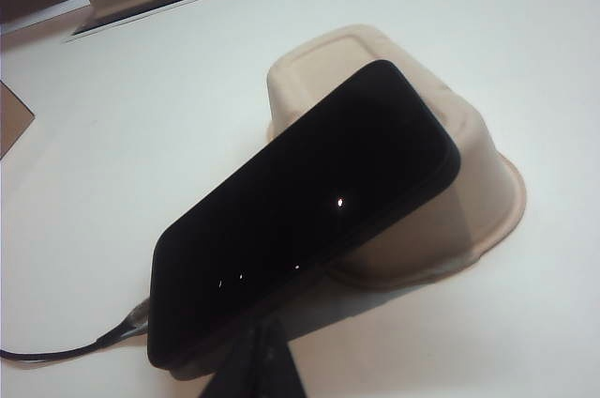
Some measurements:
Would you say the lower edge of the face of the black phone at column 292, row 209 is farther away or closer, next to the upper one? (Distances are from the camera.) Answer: closer
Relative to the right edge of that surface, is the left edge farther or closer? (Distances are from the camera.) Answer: farther
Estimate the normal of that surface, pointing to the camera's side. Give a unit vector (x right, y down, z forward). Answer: (-0.59, -0.42, -0.69)
